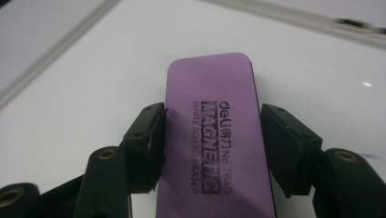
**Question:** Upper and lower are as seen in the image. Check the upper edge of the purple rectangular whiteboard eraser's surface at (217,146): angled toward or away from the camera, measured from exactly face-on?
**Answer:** away from the camera

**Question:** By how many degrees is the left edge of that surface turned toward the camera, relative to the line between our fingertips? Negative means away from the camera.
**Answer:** -10

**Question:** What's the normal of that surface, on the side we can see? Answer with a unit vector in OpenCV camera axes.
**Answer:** [-0.16, -0.40, -0.90]

